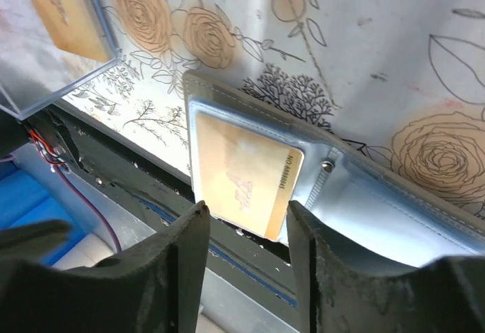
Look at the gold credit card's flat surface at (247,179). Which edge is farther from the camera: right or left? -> The left edge
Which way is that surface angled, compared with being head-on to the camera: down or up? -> Down
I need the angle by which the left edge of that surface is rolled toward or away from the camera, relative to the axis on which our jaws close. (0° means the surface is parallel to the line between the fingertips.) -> Away from the camera by 23 deg
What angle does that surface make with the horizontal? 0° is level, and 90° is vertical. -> 10 deg
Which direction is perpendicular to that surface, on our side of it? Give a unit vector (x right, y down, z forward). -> [-0.41, 0.66, -0.63]
